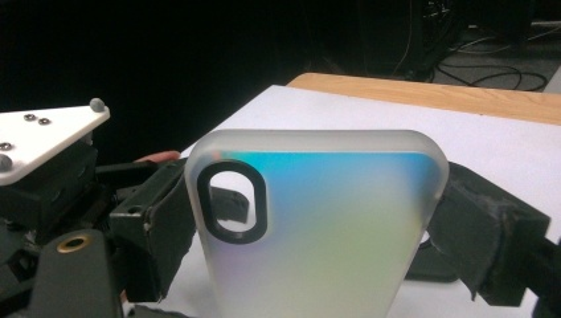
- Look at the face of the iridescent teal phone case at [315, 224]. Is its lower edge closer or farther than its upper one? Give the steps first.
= Normal (right, down, forward): [0.00, 0.50, -0.87]
Result: farther
